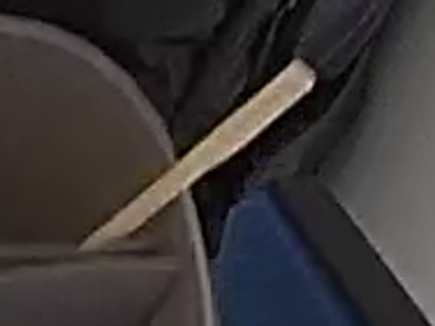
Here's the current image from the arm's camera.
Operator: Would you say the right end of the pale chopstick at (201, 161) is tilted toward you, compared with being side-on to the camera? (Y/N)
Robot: Y
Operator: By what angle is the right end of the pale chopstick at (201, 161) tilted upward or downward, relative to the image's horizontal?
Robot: up by 39 degrees
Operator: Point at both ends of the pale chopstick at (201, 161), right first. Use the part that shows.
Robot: (310, 70) and (90, 249)
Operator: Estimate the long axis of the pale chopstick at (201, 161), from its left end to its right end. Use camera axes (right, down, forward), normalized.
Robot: (0.76, -0.60, -0.25)
